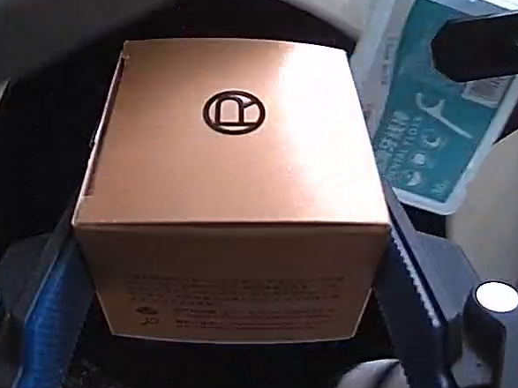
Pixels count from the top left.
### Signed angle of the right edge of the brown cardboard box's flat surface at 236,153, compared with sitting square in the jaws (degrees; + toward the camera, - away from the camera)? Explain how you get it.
Normal (right, down, forward): x=0.02, y=-0.63, z=-0.78
Line between the fingertips: x=1.00, y=0.00, z=0.06
Result: 1

